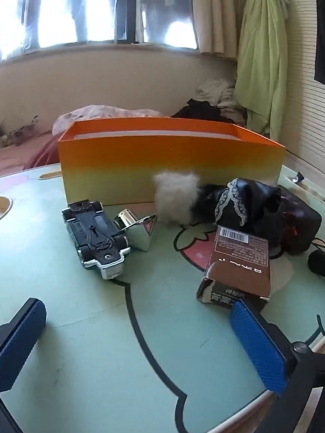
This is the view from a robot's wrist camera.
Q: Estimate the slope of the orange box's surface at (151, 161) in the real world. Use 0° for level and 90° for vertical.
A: 88 deg
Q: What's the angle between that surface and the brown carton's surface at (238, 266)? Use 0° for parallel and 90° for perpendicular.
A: 90 deg
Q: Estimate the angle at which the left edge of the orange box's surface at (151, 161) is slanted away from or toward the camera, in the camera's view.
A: toward by 13 deg
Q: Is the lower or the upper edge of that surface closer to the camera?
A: upper
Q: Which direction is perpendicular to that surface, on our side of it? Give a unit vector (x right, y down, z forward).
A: [0.24, 0.56, -0.79]
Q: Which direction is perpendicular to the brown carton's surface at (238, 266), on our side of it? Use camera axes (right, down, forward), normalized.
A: [0.10, -0.83, -0.55]
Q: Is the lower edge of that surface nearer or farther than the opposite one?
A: nearer
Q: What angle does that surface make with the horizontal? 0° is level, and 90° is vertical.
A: 2 deg
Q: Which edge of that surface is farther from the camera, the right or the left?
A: right
